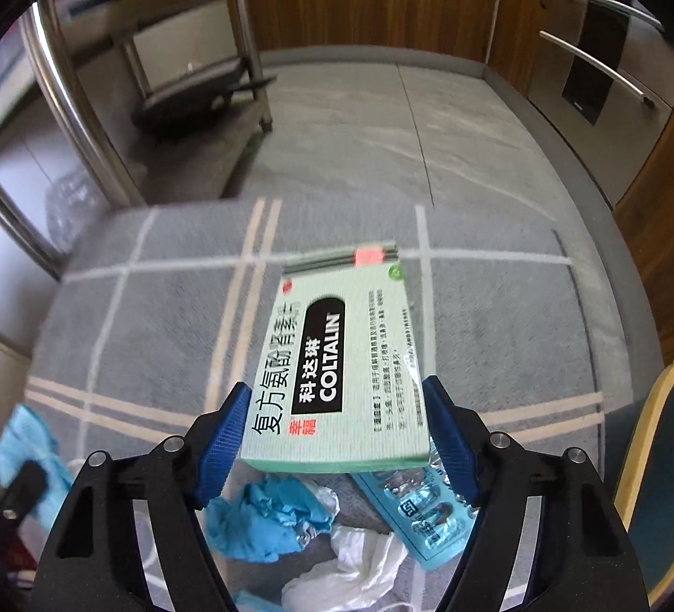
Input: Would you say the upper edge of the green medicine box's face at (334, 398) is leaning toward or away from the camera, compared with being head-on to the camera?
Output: Away from the camera
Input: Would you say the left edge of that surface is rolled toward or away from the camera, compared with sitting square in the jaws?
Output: Away from the camera
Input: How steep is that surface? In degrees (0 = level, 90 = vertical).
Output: 15°
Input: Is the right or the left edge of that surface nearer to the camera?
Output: The right edge
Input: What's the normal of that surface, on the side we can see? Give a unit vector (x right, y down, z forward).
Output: x=-0.14, y=-0.65, z=-0.75
